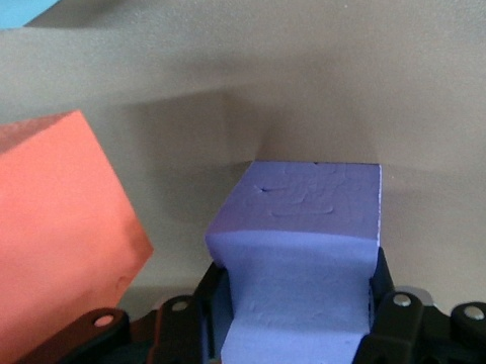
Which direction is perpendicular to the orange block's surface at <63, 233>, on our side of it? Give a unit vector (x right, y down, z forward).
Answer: (0.91, -0.20, -0.37)
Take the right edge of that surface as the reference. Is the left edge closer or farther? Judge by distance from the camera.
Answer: Closer.
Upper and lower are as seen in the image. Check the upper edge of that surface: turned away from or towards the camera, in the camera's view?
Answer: Away from the camera.
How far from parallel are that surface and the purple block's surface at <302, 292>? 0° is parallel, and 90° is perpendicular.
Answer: 88°.
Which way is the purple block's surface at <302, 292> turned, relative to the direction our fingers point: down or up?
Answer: Down.
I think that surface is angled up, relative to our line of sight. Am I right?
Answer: No.
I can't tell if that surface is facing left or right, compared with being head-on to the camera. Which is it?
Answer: Left.
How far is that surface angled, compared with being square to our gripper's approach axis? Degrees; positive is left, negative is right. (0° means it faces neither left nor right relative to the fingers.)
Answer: 7
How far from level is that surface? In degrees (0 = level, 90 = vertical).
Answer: 1°.
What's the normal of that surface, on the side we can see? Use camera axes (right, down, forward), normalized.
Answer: (-0.29, 0.43, -0.86)
